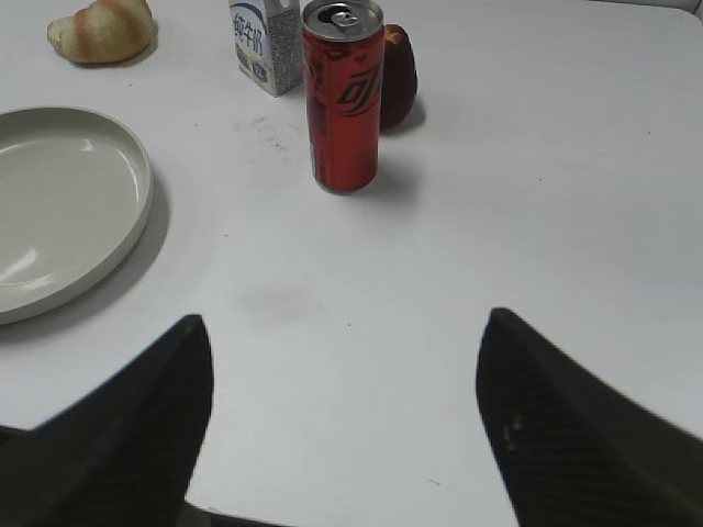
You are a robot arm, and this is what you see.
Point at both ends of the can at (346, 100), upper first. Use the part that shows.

(347, 0) and (345, 191)

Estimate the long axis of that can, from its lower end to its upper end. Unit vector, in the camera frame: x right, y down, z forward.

x=0.02, y=-0.59, z=-0.81

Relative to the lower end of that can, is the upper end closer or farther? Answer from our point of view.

Closer.

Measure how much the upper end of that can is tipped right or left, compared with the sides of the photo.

1 degree right.

